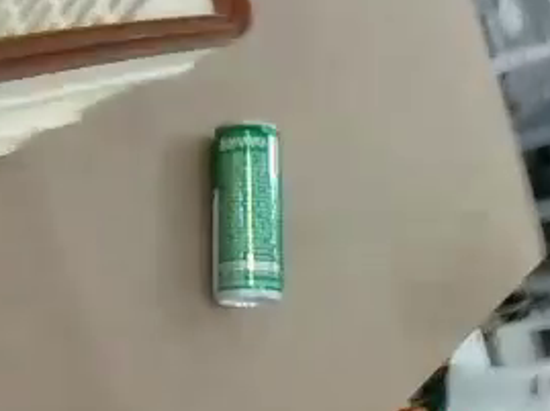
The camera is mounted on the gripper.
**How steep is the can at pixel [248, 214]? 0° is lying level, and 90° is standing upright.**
0 deg

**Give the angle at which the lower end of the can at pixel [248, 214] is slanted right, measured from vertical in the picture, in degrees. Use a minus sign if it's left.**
1

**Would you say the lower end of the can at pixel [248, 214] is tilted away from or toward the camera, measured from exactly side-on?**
toward

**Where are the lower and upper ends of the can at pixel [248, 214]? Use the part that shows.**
[249, 305] and [247, 123]

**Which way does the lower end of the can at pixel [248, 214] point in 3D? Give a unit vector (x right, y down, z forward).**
(0.02, 0.97, -0.25)

